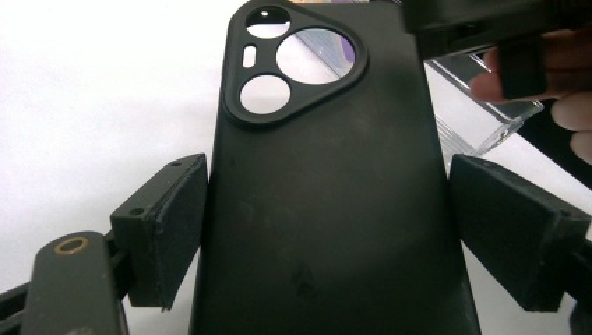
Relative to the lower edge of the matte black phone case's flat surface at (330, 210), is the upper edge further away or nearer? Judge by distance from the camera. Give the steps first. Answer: Normal (right, down, forward): x=-0.03, y=-0.37, z=-0.93
Result: Further away
